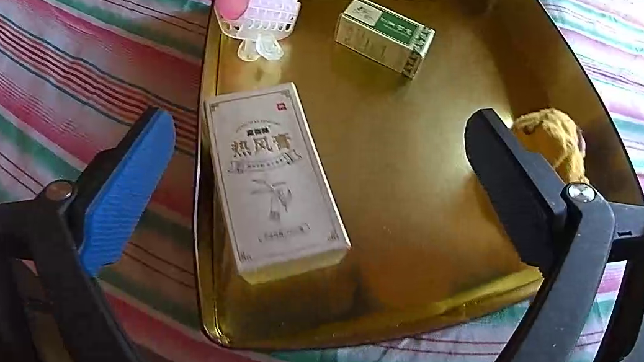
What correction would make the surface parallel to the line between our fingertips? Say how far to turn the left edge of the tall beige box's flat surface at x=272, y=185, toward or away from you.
Turn it away from me by 4 degrees.
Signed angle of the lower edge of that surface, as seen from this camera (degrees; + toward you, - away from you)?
21
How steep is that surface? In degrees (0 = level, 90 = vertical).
3 degrees.
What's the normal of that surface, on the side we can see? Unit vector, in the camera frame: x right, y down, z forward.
(0.08, -0.36, -0.93)
